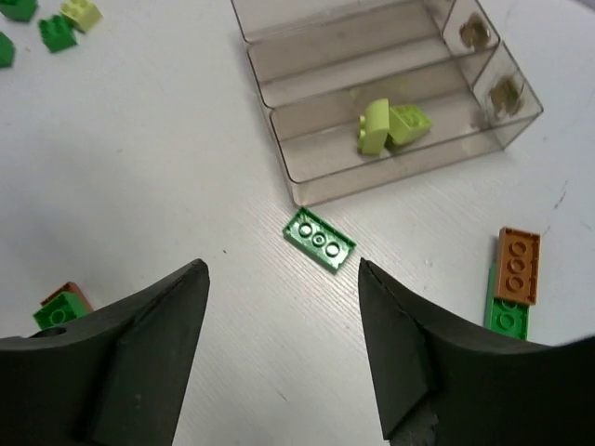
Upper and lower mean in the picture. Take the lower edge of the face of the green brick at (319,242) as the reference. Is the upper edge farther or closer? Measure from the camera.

Farther

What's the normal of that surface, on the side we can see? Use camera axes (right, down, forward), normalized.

(-0.04, -0.35, -0.93)

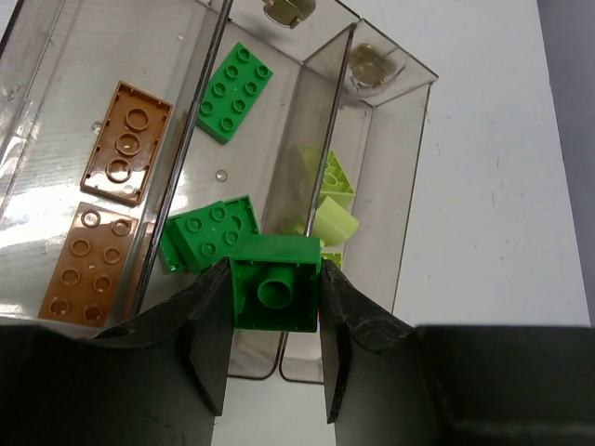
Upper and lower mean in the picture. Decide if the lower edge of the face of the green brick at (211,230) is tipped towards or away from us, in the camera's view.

Towards us

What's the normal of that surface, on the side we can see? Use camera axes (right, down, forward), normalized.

(0.49, -0.26, -0.84)

